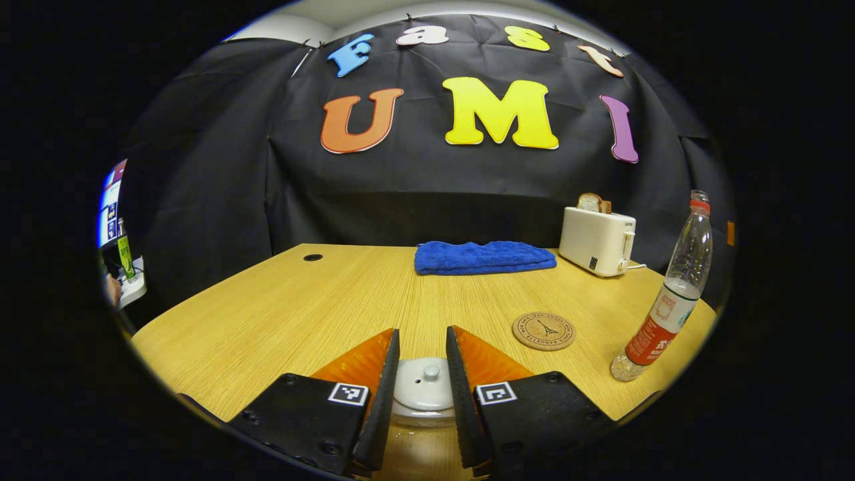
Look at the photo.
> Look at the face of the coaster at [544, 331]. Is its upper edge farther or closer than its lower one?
farther
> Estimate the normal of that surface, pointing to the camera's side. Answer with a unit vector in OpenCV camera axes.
x=0.00, y=-0.97, z=-0.24
